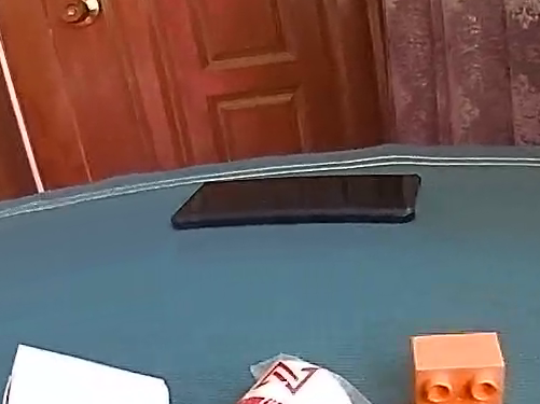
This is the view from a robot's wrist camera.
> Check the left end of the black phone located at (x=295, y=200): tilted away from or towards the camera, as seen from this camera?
Away from the camera
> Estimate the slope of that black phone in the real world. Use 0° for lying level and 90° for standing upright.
0°
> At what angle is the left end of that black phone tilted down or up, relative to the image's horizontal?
2° down
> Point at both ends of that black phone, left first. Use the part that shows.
(x=170, y=208) and (x=420, y=199)
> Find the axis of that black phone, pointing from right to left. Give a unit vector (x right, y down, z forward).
(-0.95, 0.05, 0.31)
